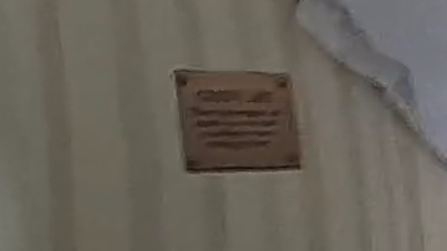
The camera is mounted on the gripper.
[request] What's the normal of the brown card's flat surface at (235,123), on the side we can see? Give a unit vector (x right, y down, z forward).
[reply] x=0.52, y=-0.28, z=-0.80
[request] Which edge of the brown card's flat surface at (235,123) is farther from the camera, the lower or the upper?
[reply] upper
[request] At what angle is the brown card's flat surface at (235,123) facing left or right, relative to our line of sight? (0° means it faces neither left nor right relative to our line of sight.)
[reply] 34 deg right
